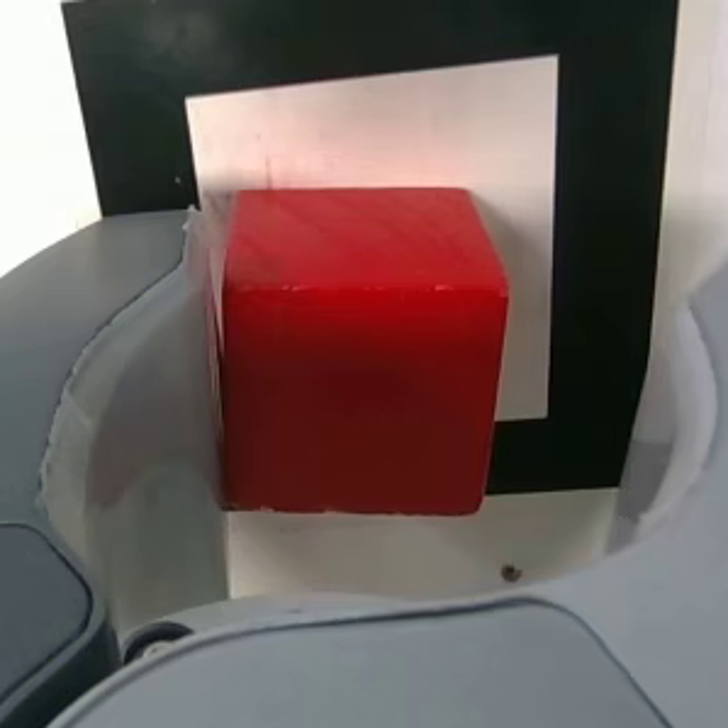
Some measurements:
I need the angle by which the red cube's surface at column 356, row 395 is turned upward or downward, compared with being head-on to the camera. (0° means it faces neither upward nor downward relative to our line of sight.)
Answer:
28 degrees down
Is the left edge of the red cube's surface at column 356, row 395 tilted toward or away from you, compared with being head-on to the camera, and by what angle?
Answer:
3 degrees toward
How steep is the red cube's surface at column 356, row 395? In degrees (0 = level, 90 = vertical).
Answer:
4 degrees
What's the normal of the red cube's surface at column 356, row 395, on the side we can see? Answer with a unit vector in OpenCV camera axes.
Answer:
x=0.05, y=0.44, z=-0.90
